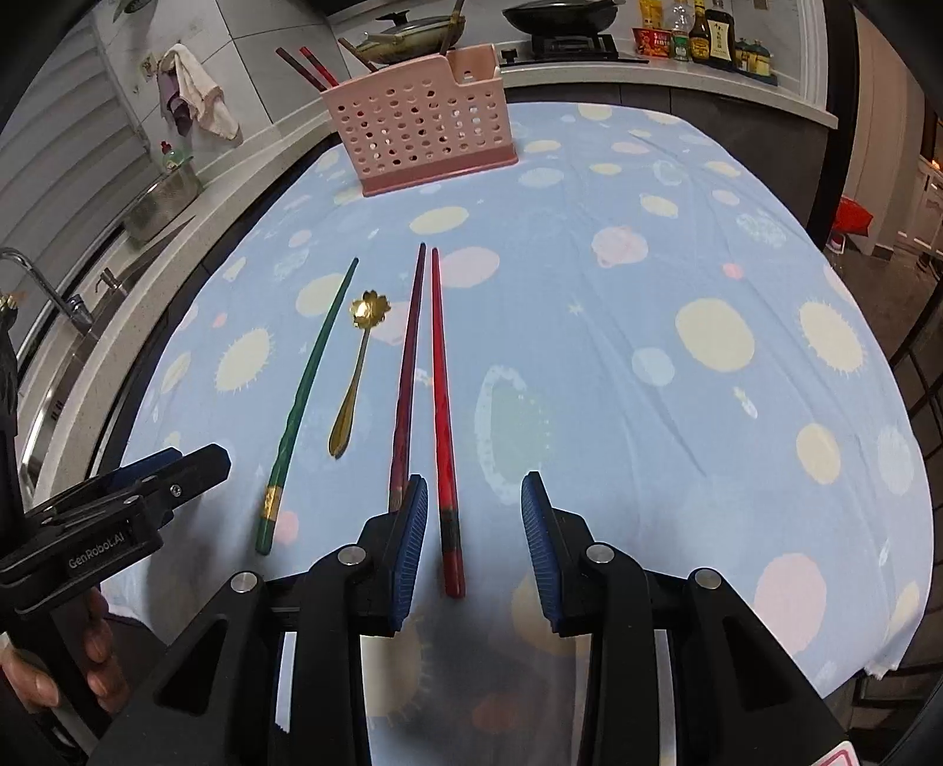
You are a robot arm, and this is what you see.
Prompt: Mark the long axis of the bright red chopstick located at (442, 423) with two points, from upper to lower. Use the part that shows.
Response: (434, 247) and (456, 598)

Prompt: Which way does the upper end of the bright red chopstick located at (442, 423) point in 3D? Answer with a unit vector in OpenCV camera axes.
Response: (-0.09, -0.79, 0.60)

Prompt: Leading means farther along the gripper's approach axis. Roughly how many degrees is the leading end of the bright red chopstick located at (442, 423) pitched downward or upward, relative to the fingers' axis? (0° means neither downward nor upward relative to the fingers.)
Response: upward by 40 deg

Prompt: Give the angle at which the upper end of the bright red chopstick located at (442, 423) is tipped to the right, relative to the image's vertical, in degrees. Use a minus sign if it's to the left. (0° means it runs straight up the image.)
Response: -4

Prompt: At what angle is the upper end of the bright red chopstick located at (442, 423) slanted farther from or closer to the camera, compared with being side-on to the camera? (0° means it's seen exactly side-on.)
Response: farther from the camera by 40 deg

